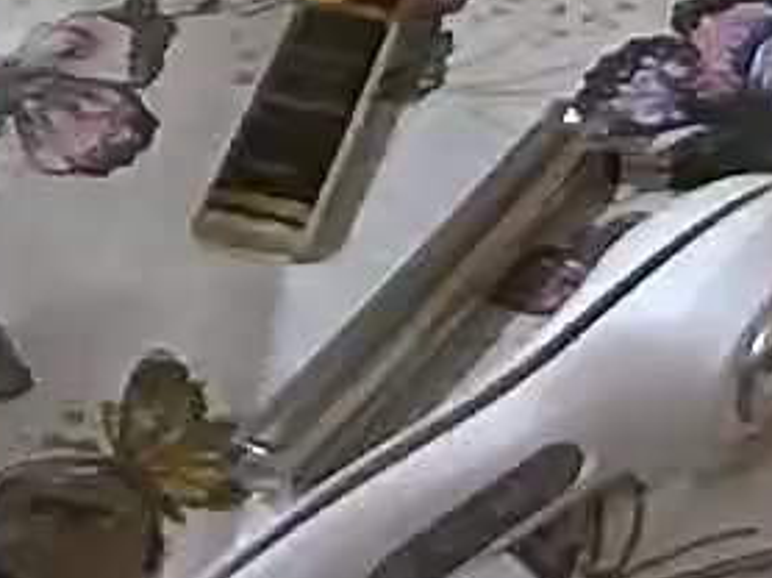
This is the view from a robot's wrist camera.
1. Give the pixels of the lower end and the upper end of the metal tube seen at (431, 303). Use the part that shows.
(266, 474) and (588, 124)
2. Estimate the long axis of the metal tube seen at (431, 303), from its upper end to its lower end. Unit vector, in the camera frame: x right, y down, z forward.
[-0.57, 0.64, -0.51]
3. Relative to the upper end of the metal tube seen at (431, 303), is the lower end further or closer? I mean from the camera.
Closer
